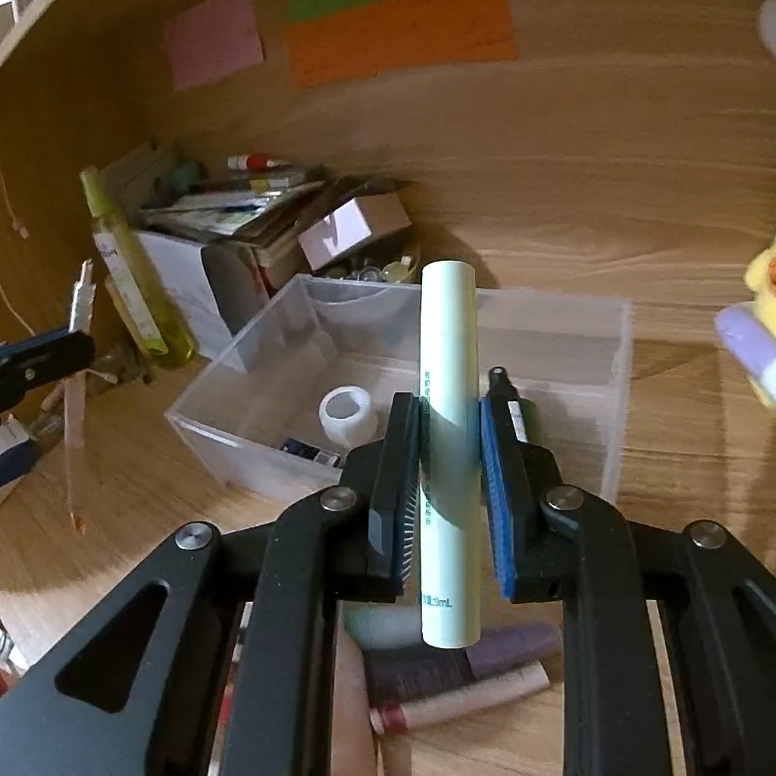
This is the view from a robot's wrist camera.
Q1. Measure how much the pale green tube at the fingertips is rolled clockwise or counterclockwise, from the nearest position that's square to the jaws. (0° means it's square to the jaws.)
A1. CCW by 1 degree.

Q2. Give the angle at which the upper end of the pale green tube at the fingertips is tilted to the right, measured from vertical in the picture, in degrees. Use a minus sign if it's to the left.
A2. -1

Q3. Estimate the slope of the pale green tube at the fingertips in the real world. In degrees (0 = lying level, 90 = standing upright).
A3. 32 degrees.

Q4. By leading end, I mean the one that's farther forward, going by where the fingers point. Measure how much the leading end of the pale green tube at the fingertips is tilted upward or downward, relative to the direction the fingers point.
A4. Up by 51 degrees.

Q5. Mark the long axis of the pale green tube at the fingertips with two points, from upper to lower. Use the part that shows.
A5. (x=447, y=261) and (x=454, y=647)

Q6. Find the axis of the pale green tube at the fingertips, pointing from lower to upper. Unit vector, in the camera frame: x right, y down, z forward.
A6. [0.02, -0.98, 0.21]

